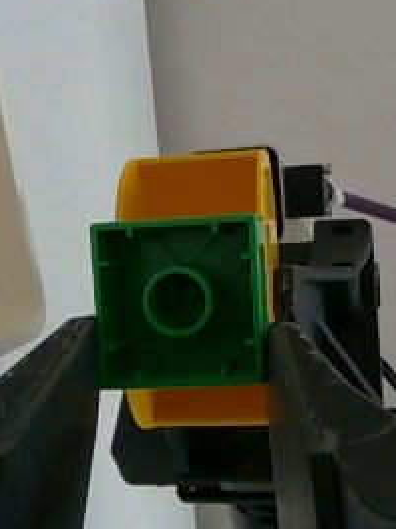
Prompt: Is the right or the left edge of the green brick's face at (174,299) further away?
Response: the left edge

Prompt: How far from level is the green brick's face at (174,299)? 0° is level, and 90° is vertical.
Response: 82 degrees

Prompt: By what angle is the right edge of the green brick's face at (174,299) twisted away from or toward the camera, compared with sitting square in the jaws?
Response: 6 degrees toward the camera

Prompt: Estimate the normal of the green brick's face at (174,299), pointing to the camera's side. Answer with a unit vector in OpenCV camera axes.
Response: x=-0.15, y=-0.03, z=-0.99

